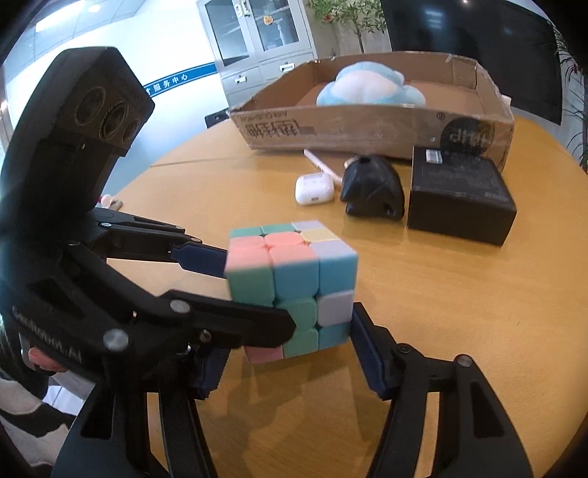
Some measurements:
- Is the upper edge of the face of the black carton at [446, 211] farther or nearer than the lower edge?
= Nearer
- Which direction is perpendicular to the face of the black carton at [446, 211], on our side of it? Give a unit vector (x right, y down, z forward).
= (-0.44, 0.67, -0.59)
